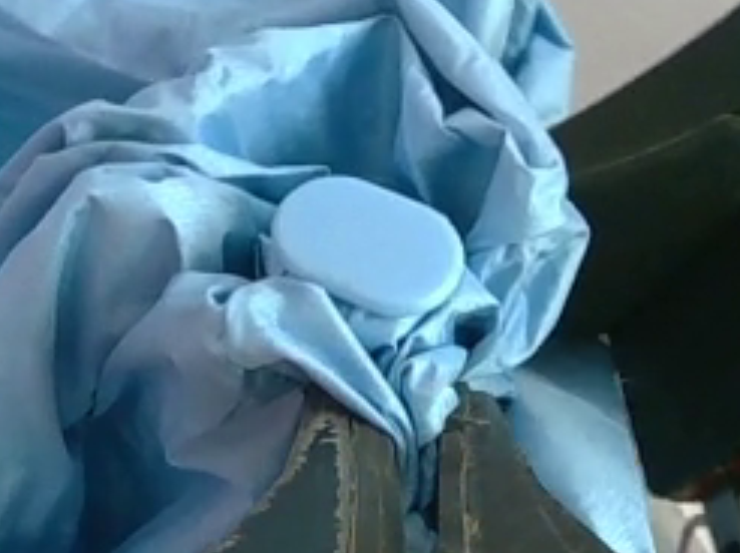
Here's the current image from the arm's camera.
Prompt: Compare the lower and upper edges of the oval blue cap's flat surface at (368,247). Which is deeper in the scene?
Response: Upper.

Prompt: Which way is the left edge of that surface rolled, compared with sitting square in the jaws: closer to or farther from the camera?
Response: Closer.

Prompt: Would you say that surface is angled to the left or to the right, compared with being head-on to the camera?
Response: Right.

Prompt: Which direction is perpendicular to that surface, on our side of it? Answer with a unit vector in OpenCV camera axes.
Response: (0.16, -0.70, -0.69)

